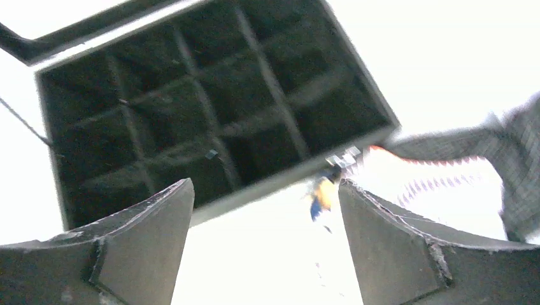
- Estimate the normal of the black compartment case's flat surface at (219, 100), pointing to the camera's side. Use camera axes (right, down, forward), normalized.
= (-0.11, -0.23, -0.97)
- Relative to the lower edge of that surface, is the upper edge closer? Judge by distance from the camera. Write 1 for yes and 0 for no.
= 0
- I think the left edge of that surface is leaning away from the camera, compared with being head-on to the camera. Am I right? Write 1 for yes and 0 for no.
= 1
